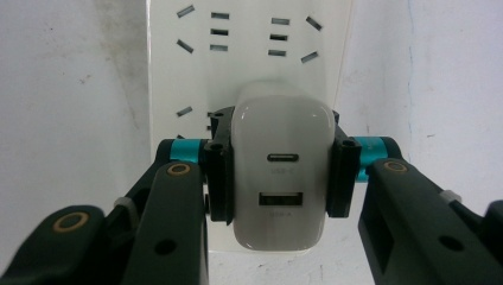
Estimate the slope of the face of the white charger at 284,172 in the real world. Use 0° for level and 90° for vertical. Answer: 1°.
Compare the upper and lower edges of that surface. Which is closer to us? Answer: Upper.
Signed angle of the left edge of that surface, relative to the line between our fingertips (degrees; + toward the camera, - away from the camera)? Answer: 0
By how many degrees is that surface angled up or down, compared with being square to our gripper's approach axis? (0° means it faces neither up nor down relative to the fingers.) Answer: Up by 2°.
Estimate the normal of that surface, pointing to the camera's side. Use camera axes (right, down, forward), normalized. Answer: [0.01, 0.28, -0.96]
